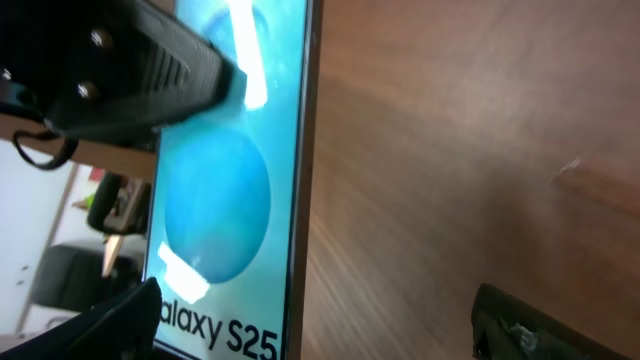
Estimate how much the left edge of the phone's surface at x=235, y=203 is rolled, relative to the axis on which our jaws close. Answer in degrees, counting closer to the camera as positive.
-30
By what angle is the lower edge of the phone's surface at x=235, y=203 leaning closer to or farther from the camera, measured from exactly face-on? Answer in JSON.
{"direction": "closer", "degrees": 4}
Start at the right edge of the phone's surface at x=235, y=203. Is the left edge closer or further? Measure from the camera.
further
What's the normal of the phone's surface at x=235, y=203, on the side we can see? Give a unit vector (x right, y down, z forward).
x=-0.50, y=-0.11, z=-0.86
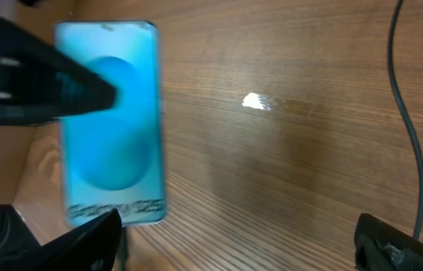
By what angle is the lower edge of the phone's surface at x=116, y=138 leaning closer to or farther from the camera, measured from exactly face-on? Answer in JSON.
{"direction": "farther", "degrees": 5}
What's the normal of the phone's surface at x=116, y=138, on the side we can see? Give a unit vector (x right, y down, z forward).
x=0.00, y=0.07, z=-1.00
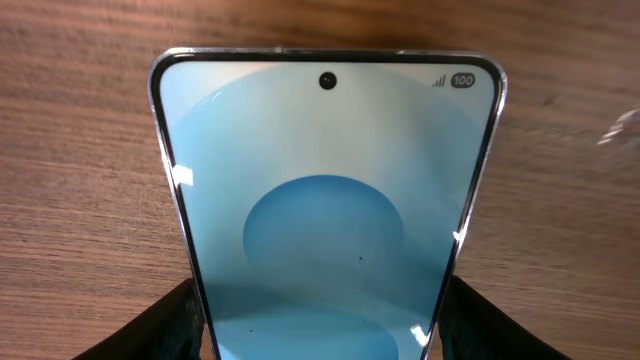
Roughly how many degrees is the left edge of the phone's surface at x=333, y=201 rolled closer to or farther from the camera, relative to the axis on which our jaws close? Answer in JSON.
{"direction": "closer", "degrees": 2}
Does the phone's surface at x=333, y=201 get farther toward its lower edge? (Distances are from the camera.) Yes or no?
yes
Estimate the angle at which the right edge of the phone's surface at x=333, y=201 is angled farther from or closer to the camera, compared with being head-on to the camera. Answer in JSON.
{"direction": "farther", "degrees": 4}
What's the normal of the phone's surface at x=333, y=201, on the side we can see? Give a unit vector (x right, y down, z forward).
x=0.03, y=0.43, z=-0.90
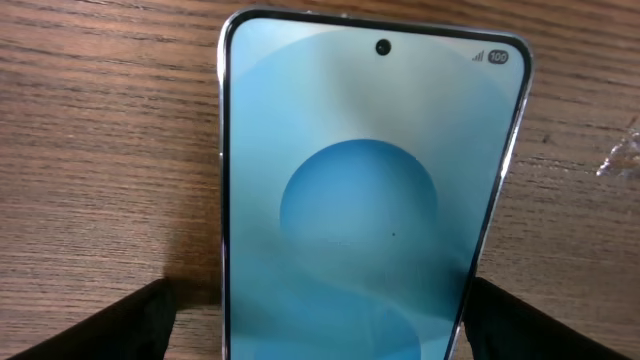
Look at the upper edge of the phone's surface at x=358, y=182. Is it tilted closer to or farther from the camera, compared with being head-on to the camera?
closer
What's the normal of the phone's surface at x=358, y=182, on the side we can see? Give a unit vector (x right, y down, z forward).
x=0.05, y=0.30, z=-0.95
